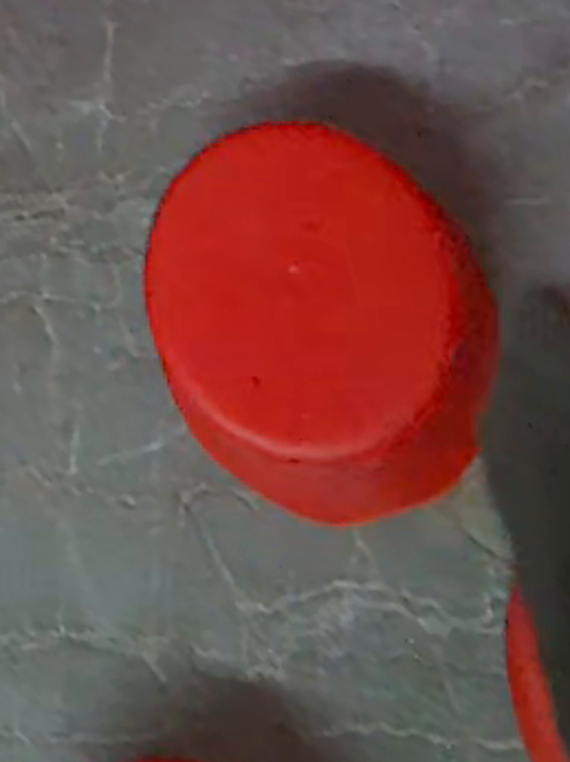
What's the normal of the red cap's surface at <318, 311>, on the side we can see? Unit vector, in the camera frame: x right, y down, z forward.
[-0.17, -0.19, -0.97]
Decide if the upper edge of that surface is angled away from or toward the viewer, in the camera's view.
away
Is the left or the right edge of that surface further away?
left
